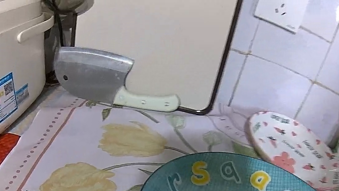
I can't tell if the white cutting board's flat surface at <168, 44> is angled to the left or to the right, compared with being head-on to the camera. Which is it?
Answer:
Left
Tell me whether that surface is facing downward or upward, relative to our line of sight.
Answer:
Down
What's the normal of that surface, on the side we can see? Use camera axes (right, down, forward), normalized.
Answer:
(-0.15, 0.37, -0.92)
